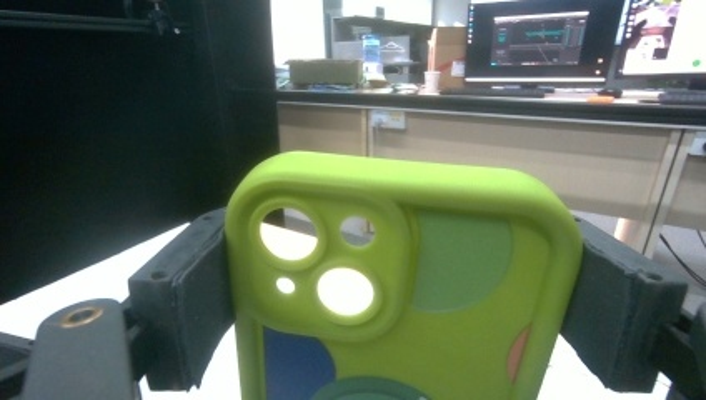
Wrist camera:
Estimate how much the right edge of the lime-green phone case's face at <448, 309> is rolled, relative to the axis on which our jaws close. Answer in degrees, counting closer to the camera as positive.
6
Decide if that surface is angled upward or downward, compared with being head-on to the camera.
Down.
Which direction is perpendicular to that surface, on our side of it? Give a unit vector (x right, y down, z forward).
[-0.10, 0.28, -0.95]
